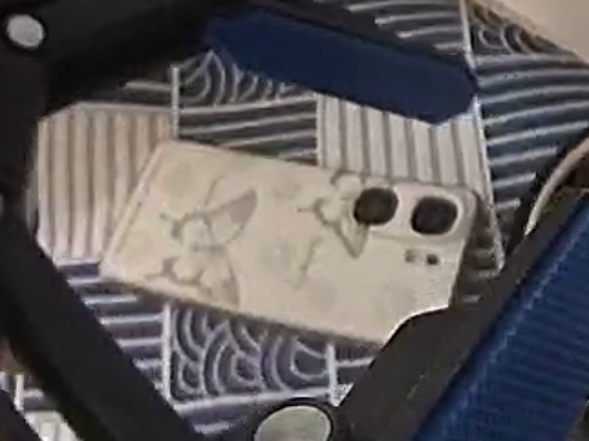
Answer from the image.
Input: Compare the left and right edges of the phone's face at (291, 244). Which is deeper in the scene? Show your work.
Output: Normal (right, down, forward): [-0.31, -0.59, -0.74]
Result: left
